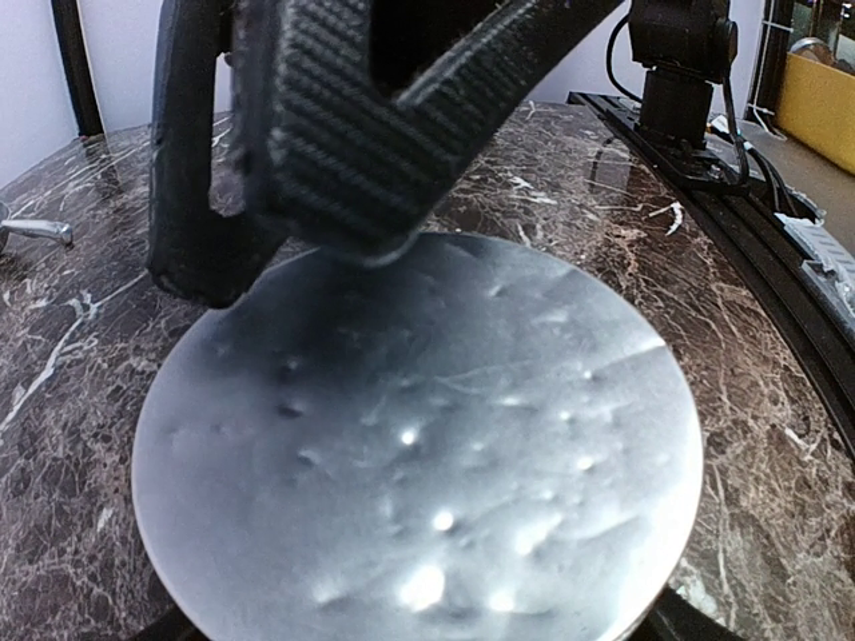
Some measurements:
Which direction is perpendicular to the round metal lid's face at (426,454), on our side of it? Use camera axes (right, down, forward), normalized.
(-0.03, -0.72, -0.70)

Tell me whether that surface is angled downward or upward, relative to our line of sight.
Up.

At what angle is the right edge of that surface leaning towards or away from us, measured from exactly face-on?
Towards by 2°.

